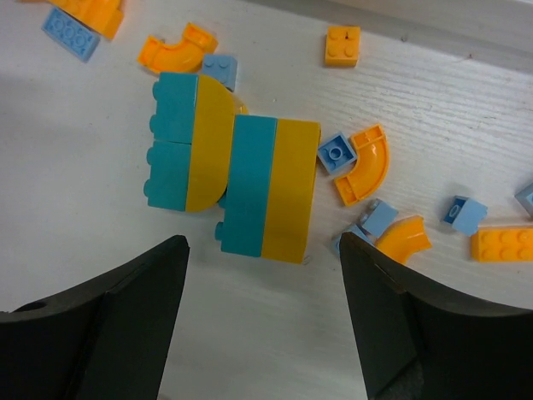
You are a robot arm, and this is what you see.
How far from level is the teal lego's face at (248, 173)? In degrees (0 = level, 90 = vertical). 1 degree
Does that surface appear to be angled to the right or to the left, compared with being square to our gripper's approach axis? Left
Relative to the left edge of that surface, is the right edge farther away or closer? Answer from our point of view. Closer
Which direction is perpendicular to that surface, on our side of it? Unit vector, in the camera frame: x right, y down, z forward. (-0.18, 0.10, -0.98)
